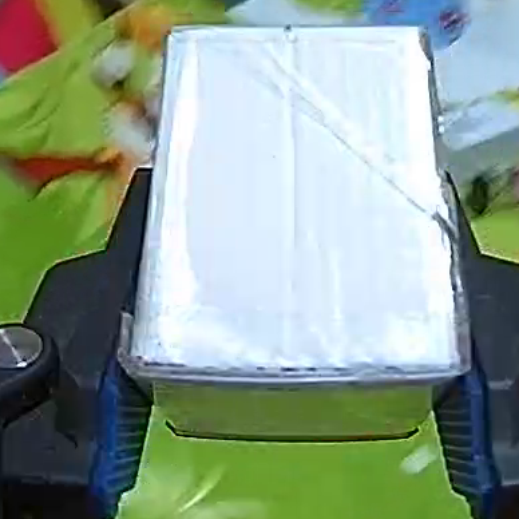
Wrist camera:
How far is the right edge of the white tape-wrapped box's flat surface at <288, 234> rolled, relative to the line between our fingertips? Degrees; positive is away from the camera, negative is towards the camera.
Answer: -2
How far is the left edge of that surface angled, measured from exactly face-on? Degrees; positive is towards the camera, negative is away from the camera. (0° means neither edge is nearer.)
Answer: -1
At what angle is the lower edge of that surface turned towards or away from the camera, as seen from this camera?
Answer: towards by 20°
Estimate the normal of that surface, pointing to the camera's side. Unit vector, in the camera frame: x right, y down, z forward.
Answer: x=-0.05, y=-0.31, z=-0.95
